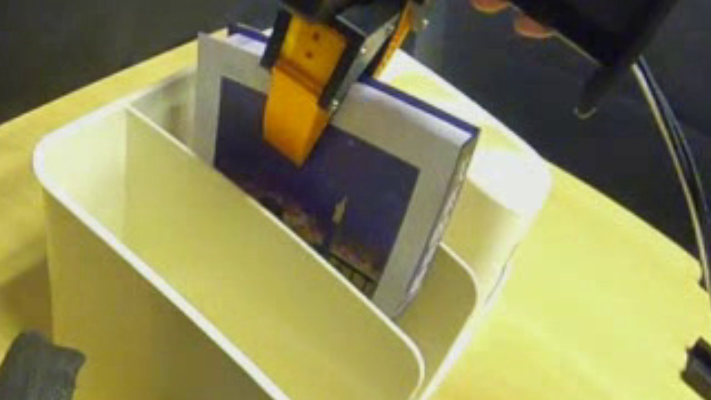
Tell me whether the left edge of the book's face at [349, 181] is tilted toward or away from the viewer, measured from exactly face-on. Away
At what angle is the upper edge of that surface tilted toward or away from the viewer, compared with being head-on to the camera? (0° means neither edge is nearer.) Toward by 26°
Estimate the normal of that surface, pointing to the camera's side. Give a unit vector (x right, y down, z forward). (-0.48, 0.40, -0.78)
